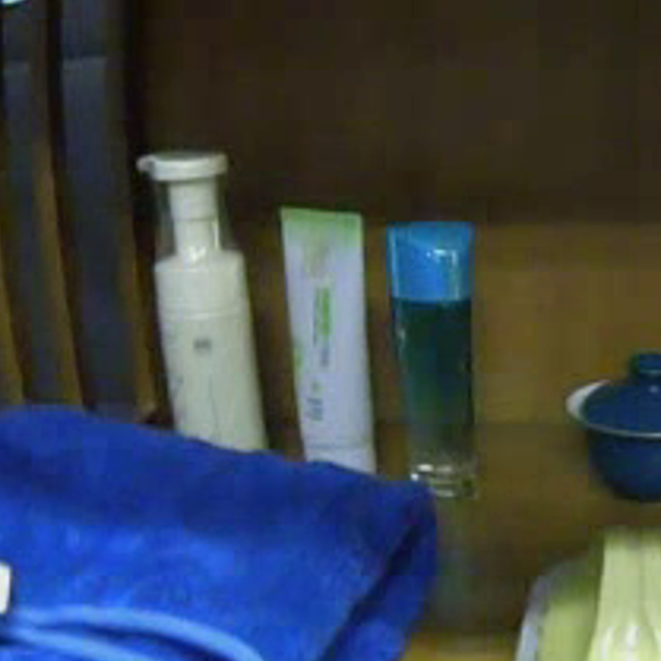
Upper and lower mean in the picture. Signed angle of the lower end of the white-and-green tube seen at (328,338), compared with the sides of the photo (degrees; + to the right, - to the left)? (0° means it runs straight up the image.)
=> 5
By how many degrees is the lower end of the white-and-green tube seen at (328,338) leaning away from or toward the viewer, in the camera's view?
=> 13 deg away.
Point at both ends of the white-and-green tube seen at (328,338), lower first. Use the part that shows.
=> (342,473) and (319,204)
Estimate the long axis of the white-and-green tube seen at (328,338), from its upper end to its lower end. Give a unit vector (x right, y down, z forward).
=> (0.08, 0.98, 0.20)
